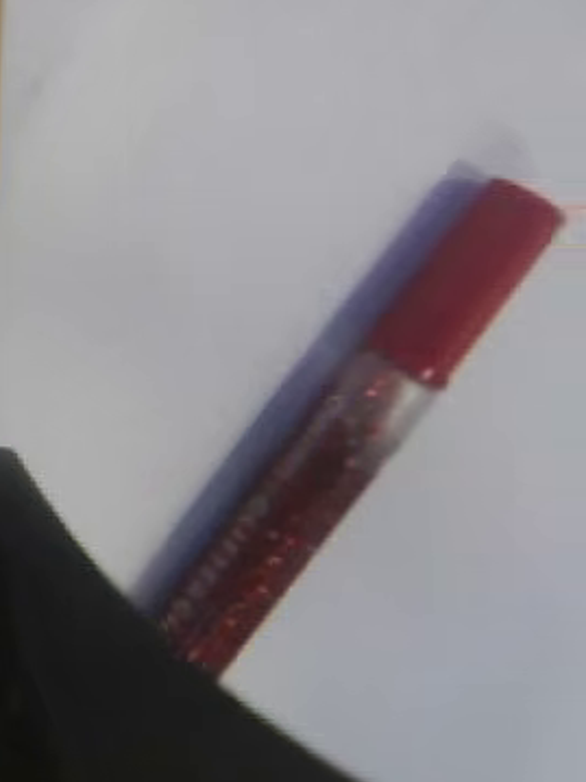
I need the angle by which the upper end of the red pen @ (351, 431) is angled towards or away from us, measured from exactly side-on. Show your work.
Ends: upper (535, 196); lower (179, 654)
Axis, lower to upper (right, down, forward): x=0.58, y=-0.81, z=-0.11
Result: Towards us by 6°

